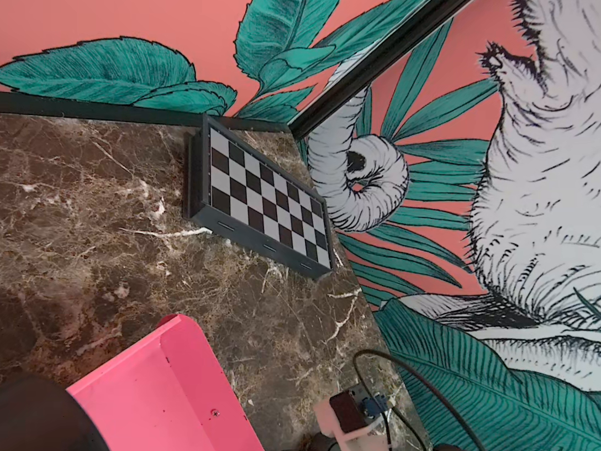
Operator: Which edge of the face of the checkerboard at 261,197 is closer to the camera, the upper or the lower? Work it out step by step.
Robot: Normal (right, down, forward): [0.76, -0.43, -0.49]
Result: lower
